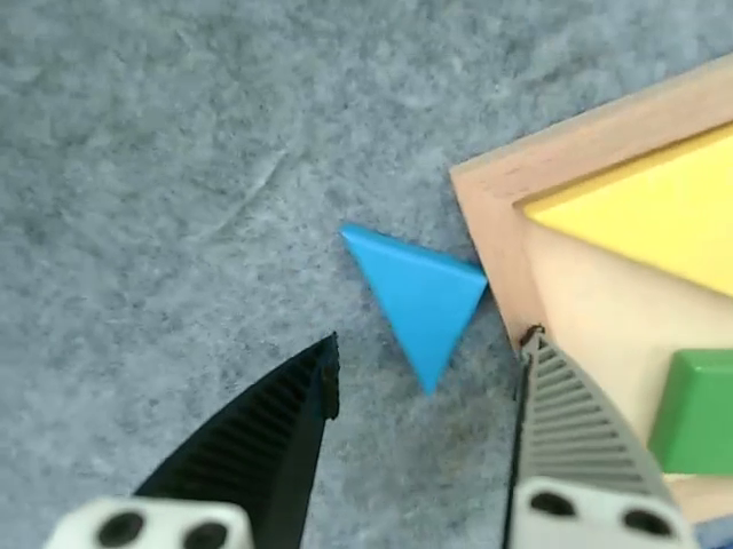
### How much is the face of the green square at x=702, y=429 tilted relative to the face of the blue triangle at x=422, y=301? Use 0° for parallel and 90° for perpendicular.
2 degrees.

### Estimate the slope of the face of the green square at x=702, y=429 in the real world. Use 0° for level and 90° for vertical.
6 degrees.

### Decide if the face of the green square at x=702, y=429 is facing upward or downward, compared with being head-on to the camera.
Down.

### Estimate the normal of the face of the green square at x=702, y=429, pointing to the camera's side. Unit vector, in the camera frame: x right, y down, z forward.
[-0.10, 0.40, -0.91]

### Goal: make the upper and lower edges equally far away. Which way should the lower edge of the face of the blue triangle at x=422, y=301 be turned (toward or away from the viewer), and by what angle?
Turn it toward the viewer by 27 degrees.

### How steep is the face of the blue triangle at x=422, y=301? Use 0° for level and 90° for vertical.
4 degrees.

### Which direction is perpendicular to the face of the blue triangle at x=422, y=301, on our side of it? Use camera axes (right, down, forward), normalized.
[-0.07, 0.40, -0.91]

